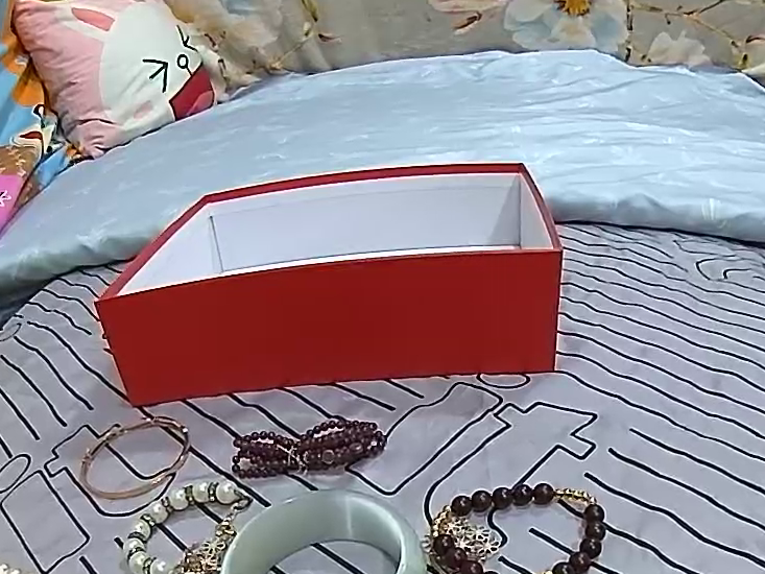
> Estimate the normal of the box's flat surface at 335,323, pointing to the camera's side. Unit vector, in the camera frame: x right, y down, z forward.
(-0.08, 0.43, -0.90)
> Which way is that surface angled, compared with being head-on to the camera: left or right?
left
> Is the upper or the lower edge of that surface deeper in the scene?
lower
